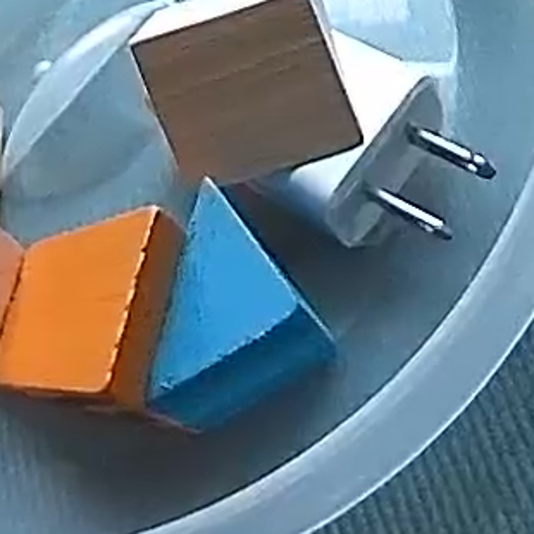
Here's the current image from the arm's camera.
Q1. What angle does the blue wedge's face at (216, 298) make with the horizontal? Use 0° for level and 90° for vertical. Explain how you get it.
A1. Normal (right, down, forward): (-0.24, -0.27, -0.93)
Up: (-0.26, -0.30, -0.92)
Result: 2 deg

